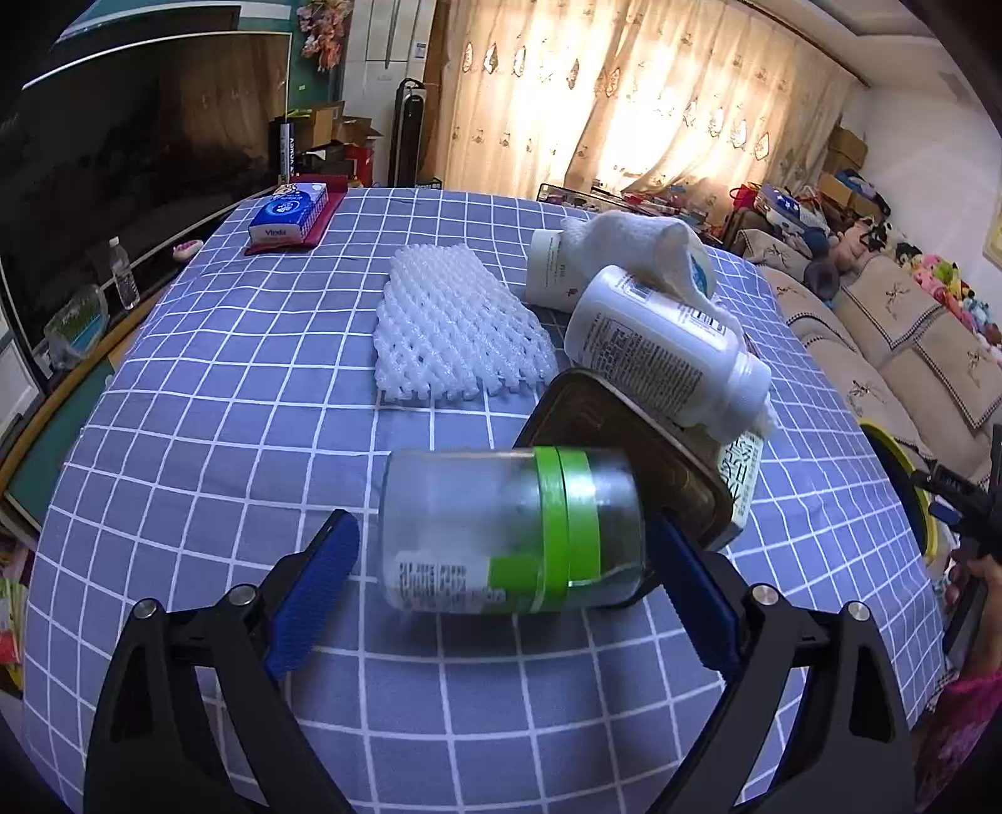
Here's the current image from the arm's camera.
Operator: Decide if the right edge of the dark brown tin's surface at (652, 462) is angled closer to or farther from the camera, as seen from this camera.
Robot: Closer
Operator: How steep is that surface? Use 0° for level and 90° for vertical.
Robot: 72 degrees
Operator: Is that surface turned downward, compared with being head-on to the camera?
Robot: Yep
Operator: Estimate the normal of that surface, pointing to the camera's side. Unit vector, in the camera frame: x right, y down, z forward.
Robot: x=-0.64, y=0.17, z=-0.75
